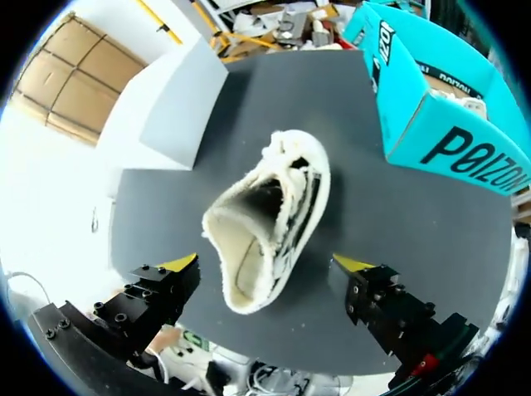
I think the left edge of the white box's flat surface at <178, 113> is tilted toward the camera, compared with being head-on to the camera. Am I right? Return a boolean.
True

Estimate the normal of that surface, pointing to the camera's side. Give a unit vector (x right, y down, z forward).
[0.93, 0.12, -0.34]

